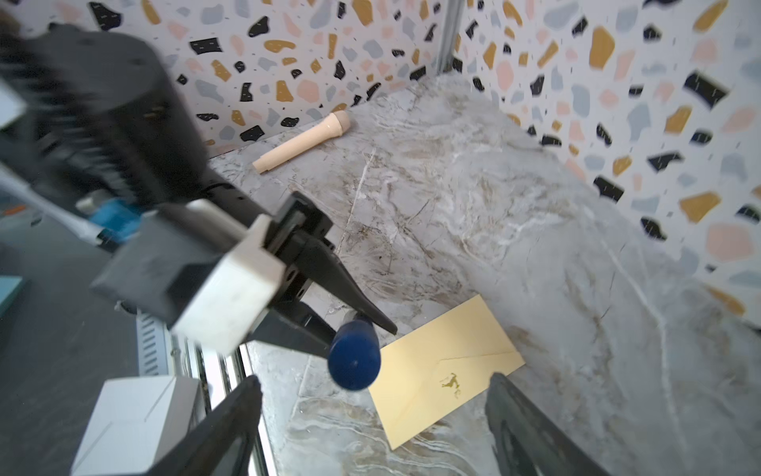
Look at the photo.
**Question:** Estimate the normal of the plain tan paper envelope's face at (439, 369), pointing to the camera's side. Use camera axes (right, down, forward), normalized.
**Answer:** [0.00, -0.52, -0.86]

